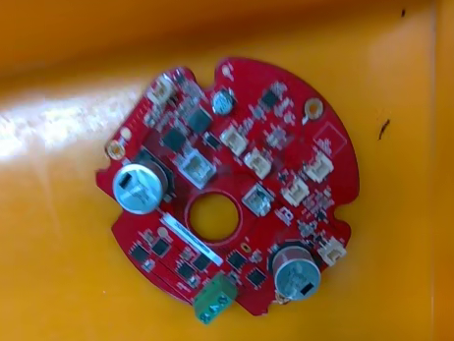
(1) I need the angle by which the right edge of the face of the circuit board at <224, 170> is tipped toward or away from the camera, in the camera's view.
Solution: 2° toward
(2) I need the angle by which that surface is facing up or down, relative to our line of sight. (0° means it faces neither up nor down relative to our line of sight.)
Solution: 8° down
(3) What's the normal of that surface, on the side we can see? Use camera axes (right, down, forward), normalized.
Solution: [-0.03, 0.14, -0.99]
